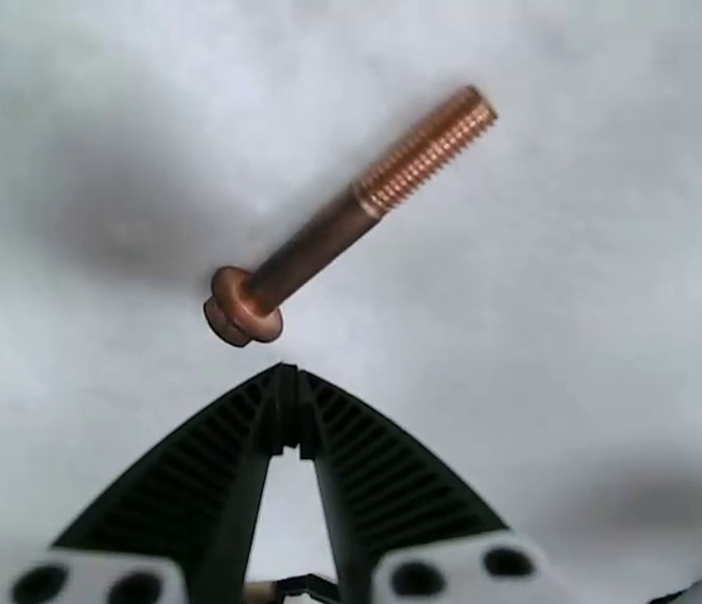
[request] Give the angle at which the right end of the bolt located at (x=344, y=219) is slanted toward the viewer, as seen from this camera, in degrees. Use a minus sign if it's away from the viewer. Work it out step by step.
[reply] Ends: right (x=483, y=95); left (x=216, y=334)
Axis, left to right (right, down, forward): [0.71, -0.57, -0.41]
Result: 21
